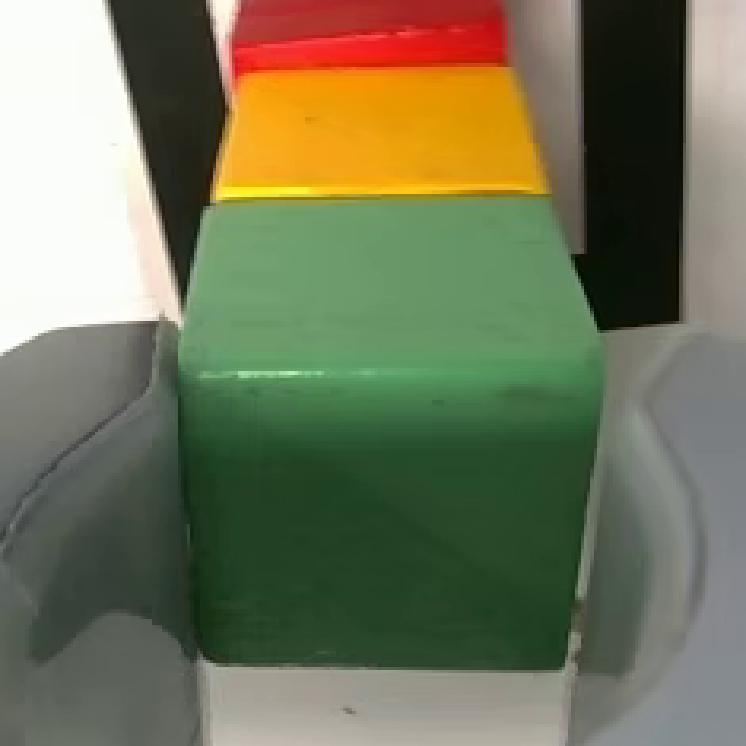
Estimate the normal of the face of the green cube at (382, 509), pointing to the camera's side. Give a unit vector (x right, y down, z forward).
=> x=-0.02, y=0.41, z=-0.91
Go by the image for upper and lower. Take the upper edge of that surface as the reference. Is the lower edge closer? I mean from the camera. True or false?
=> false
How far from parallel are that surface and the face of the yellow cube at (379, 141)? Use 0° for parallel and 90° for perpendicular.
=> 84 degrees
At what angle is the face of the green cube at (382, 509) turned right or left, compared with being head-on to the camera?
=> left by 1 degree
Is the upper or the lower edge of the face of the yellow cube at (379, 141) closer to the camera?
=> lower
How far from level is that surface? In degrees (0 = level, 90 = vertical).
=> 87 degrees
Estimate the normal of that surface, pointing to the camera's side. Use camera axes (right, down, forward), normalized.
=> x=0.00, y=-0.86, z=-0.51
